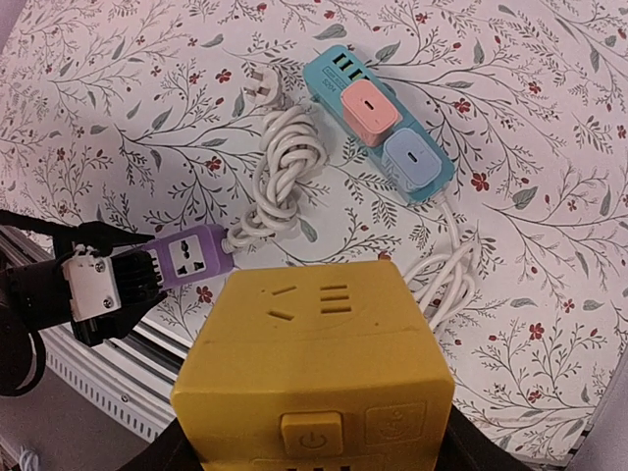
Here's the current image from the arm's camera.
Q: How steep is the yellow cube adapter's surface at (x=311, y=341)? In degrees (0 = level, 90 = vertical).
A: 69°
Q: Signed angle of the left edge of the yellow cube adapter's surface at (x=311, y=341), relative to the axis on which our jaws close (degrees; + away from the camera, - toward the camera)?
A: 3
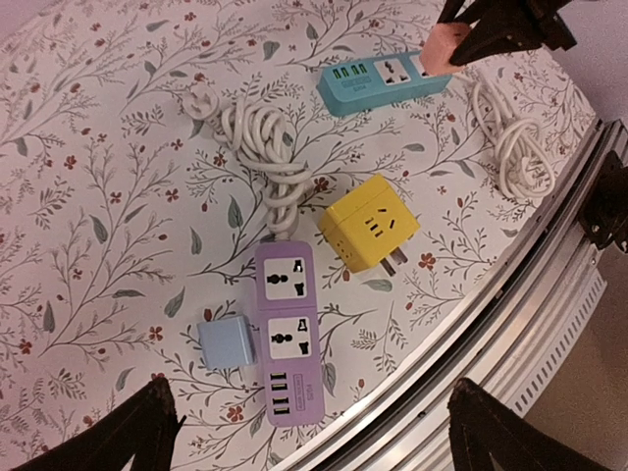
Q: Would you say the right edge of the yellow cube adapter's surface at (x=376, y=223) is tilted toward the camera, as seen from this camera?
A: no
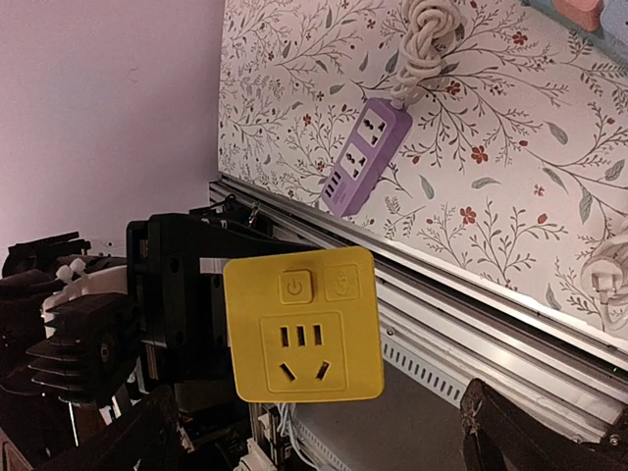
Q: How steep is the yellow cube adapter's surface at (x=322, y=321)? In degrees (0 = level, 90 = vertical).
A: 46°
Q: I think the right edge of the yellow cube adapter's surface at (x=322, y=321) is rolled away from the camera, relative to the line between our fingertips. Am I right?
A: no
